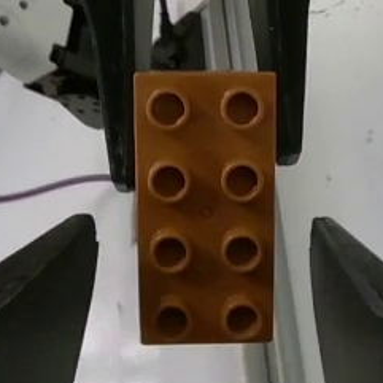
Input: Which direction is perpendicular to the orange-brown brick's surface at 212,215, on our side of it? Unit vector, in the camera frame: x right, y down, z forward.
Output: x=0.00, y=0.16, z=-0.99
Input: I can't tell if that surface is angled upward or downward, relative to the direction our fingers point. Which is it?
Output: up
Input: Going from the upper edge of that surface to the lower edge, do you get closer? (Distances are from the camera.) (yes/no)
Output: no
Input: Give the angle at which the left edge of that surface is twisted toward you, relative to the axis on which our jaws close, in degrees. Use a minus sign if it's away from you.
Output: 3
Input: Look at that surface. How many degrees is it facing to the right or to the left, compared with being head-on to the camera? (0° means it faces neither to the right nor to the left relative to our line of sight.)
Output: right by 2°
